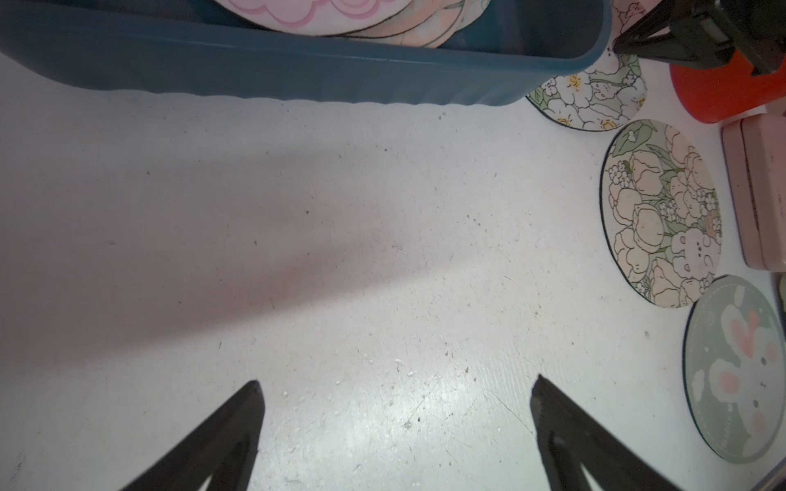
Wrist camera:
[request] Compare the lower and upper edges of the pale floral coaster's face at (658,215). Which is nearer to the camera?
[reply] the lower edge
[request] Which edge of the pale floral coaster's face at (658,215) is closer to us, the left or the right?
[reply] the left edge
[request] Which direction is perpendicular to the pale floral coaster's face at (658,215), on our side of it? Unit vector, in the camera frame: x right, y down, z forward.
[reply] (0.29, -0.09, -0.95)
